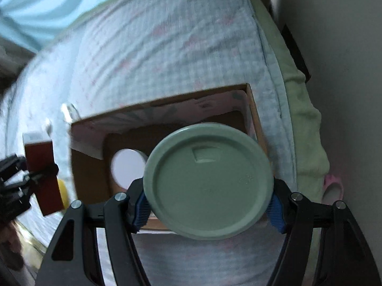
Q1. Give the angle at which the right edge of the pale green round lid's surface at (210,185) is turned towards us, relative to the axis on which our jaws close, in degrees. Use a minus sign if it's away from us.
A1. 1

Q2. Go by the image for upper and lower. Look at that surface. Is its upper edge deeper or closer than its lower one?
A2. closer

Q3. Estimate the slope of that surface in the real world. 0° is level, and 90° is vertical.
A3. 11°

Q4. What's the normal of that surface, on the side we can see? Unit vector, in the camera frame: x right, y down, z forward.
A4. (-0.12, 0.08, -0.99)

